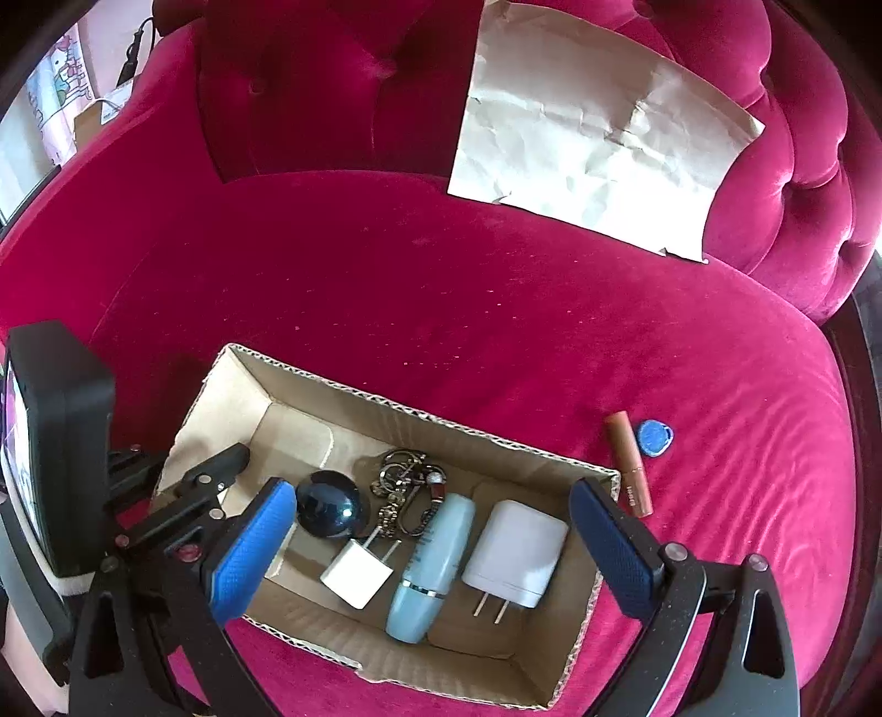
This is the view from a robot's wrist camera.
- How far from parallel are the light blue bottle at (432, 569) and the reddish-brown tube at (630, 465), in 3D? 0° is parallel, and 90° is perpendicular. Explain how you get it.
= Ends: upper (461, 495); lower (400, 640)
Axis, lower to upper (right, down, forward): [0.36, -0.78, 0.51]
Other ends: upper (614, 413); lower (644, 517)
Other axis, lower to upper: [-0.20, -0.87, 0.45]
Result: 34 degrees
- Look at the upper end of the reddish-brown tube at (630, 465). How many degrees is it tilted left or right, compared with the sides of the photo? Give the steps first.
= Ends: upper (614, 413); lower (644, 517)
Result: 16 degrees left
